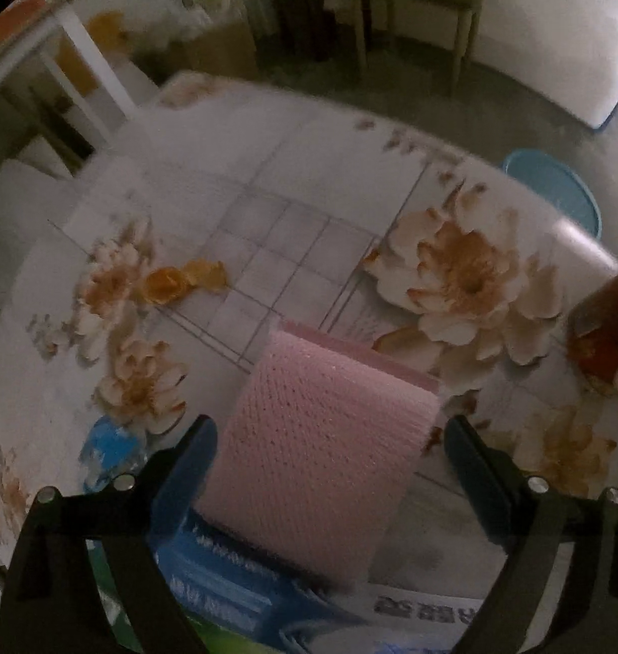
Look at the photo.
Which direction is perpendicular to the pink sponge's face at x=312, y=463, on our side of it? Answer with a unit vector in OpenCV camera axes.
(-0.17, -0.23, -0.96)
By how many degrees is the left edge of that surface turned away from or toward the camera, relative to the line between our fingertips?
Away from the camera by 7 degrees
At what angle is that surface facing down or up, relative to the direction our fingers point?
Up by 26 degrees
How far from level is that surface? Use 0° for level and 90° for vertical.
1 degree
